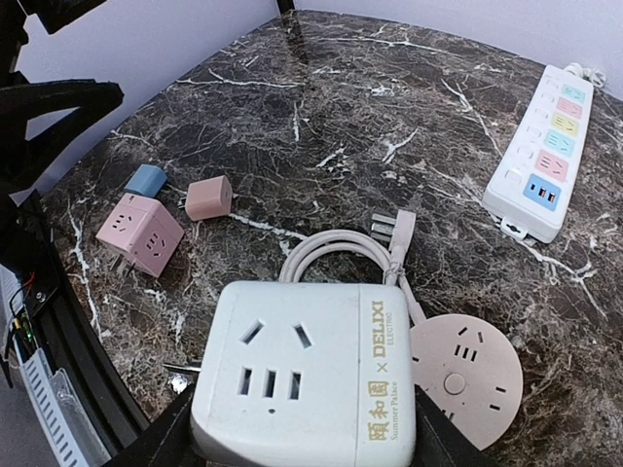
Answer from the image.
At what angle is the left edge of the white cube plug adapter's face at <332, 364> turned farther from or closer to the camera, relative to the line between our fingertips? 5° farther
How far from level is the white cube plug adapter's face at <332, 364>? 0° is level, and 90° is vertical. 12°
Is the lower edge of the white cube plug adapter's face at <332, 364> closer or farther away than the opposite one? closer
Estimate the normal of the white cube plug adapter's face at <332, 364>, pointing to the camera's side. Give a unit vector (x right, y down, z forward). [-0.08, -0.70, -0.71]
